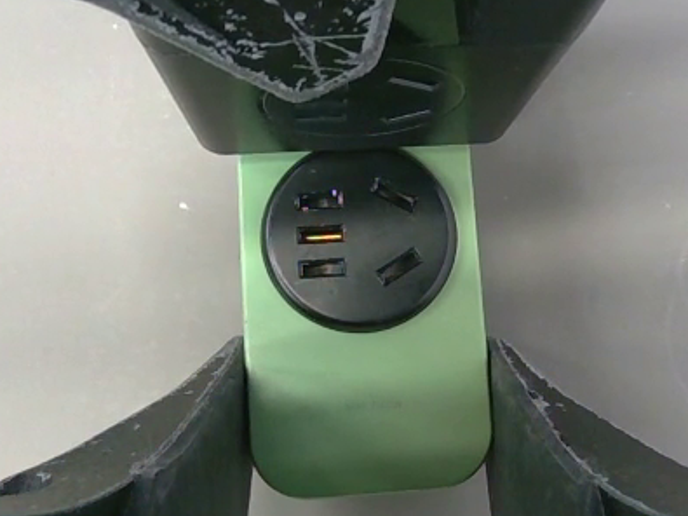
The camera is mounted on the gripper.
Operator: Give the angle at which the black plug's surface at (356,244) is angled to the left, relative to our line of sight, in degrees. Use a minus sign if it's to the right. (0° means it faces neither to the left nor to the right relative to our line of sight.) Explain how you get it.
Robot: Normal (right, down, forward): x=-0.03, y=-0.13, z=-0.99
Result: 1
